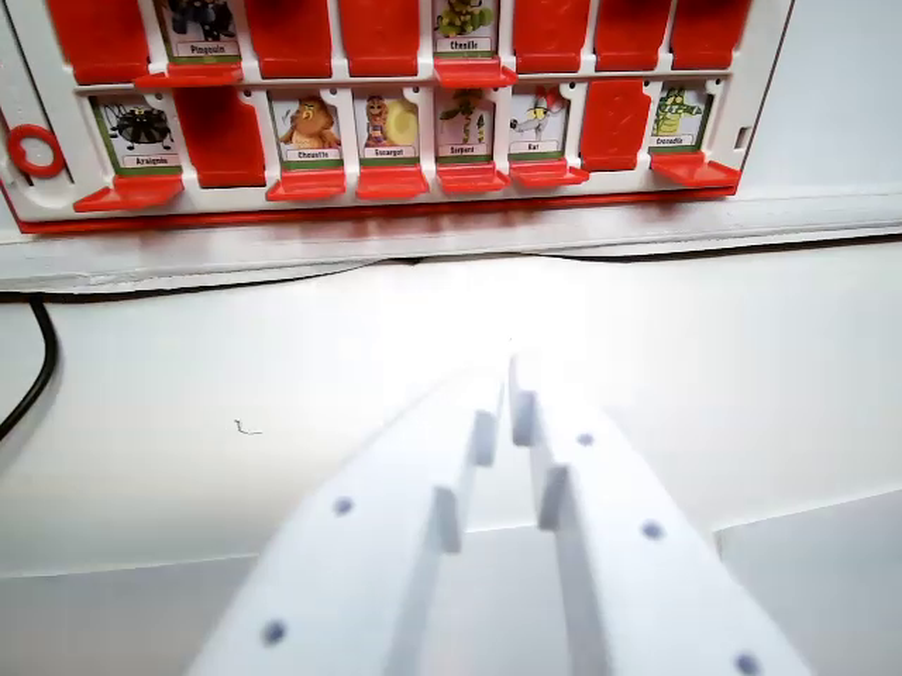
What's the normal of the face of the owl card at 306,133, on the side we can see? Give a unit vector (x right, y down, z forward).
(0.14, 0.61, -0.78)
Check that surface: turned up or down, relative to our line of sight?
down
